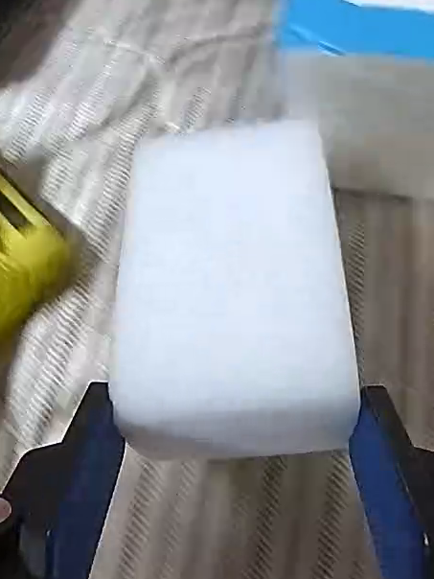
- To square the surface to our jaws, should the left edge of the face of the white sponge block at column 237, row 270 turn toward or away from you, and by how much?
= Turn it toward me by 8°.
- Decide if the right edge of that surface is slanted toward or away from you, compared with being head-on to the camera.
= Toward.
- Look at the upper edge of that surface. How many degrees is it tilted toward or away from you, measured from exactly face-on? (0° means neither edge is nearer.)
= Away by 32°.
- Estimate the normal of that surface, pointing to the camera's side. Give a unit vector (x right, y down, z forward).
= [-0.16, -0.50, -0.85]
